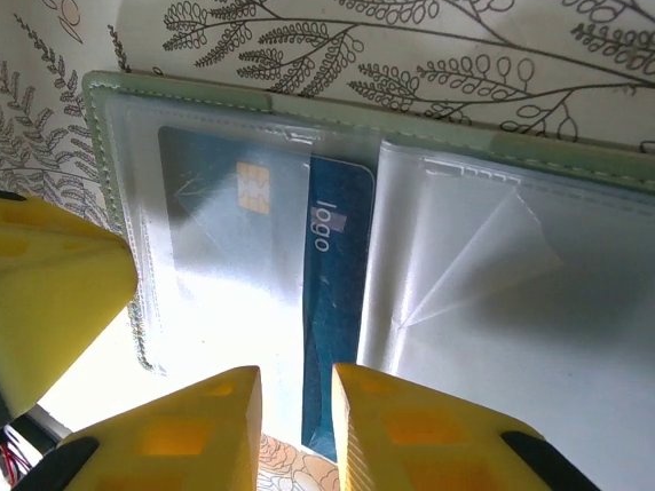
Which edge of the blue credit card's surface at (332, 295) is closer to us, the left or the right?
Right

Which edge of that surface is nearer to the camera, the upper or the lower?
Upper

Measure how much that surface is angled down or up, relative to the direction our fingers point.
2° down

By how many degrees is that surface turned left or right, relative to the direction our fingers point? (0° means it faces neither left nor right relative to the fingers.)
31° left

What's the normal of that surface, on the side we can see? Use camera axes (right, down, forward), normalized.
x=-0.44, y=0.46, z=-0.77

